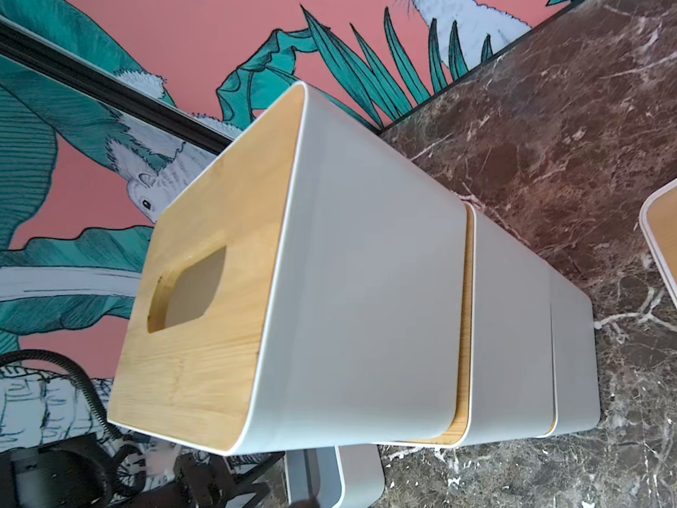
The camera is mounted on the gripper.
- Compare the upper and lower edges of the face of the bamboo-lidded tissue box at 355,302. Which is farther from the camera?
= upper
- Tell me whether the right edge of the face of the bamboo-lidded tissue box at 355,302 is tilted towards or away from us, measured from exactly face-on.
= away
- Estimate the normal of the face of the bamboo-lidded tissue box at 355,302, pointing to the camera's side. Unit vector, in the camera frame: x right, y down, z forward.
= x=0.54, y=-0.20, z=-0.82
